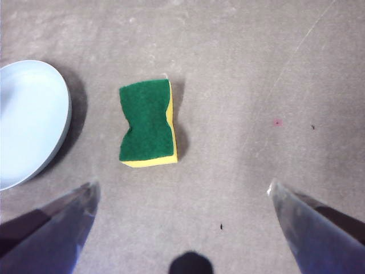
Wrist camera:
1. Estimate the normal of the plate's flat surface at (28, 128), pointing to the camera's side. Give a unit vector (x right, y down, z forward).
x=-0.28, y=-0.29, z=-0.91
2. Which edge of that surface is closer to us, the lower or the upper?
Lower
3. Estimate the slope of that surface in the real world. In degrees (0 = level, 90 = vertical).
1°
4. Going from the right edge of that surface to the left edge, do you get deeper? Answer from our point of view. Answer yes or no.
Yes
